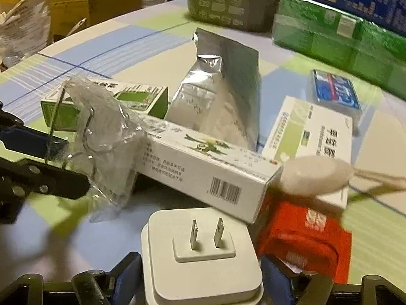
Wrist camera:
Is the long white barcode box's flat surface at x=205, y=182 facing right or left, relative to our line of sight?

left

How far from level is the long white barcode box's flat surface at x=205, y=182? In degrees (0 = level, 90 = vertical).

65°

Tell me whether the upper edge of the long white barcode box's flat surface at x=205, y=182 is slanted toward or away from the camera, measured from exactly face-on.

toward

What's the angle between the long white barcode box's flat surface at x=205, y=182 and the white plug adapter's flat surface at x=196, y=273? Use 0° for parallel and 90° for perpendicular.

67°

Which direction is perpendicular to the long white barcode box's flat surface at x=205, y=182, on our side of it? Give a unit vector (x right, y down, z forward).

(-0.42, 0.19, -0.89)

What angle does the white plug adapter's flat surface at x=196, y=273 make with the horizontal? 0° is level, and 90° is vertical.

2°

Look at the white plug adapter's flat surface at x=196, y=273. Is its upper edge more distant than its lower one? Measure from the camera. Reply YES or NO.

YES

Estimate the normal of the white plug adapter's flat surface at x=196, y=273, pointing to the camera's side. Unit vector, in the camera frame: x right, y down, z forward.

(0.08, -0.76, -0.65)

